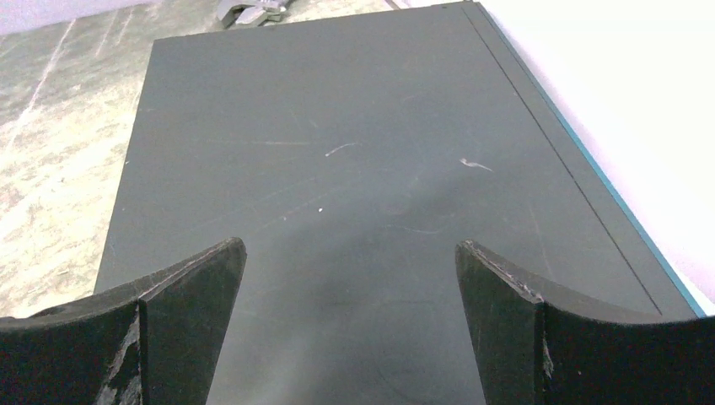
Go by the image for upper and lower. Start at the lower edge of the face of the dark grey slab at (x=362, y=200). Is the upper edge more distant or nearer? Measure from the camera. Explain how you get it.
Normal (right, down, forward): (-0.03, -0.57, -0.82)
Result: More distant.
